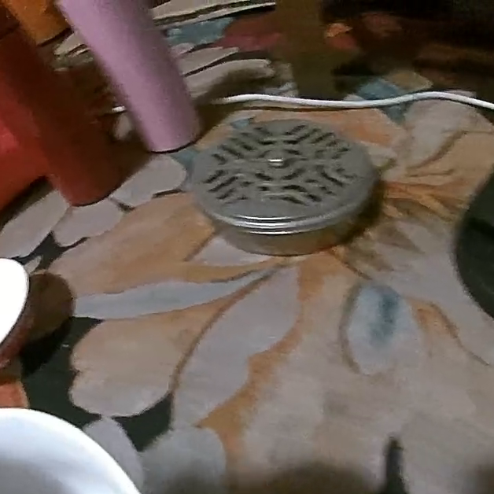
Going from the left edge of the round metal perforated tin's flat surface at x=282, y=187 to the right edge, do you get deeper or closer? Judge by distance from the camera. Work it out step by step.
Normal (right, down, forward): (-0.20, -0.66, -0.72)
Result: Closer.
